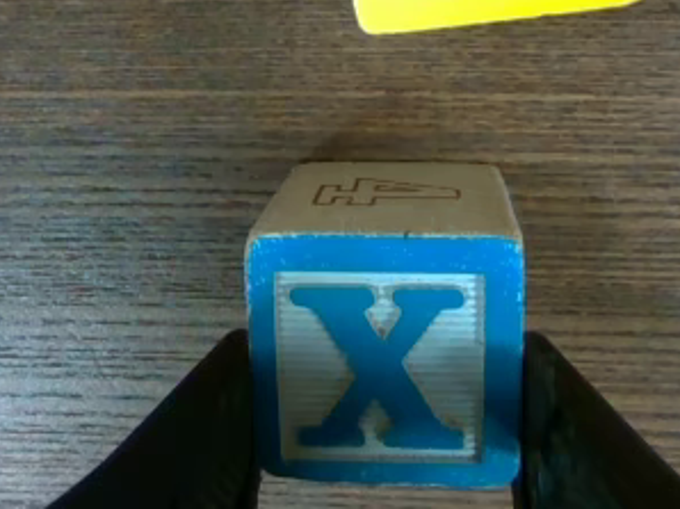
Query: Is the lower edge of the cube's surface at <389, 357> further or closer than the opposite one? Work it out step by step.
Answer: Normal (right, down, forward): [-0.13, 0.34, -0.93]
Result: Further
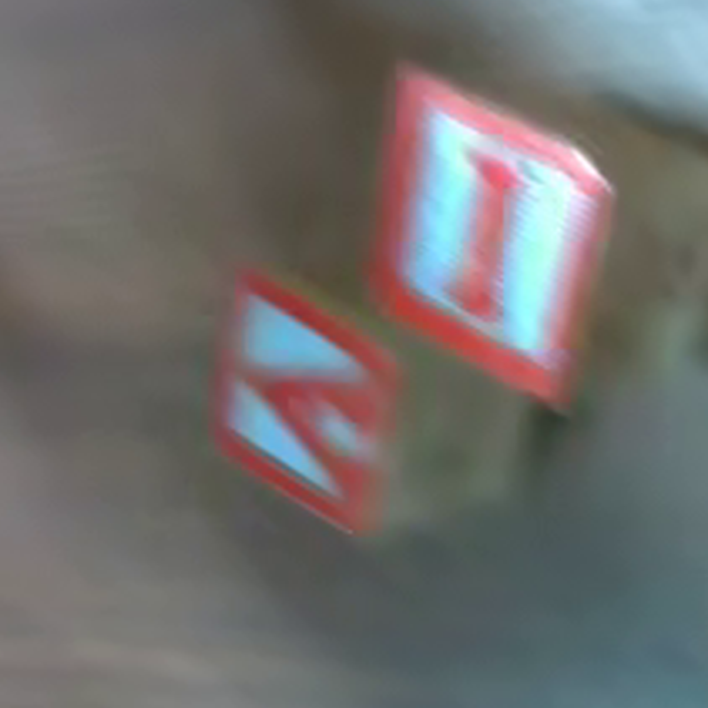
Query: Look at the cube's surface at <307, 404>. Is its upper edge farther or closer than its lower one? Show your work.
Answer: Normal (right, down, forward): [-0.75, 0.15, -0.64]
Result: Closer
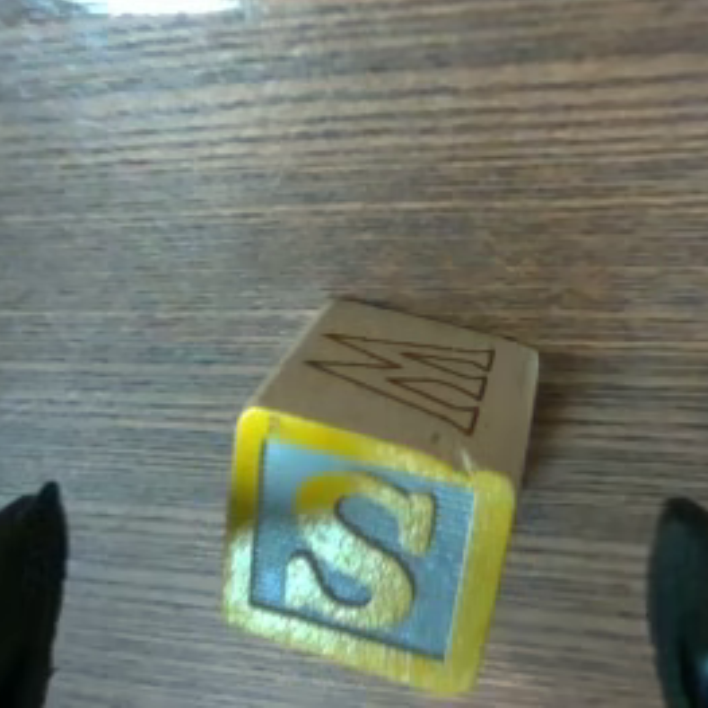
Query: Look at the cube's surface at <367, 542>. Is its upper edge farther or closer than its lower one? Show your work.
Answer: Normal (right, down, forward): [-0.27, 0.42, -0.87]
Result: Closer
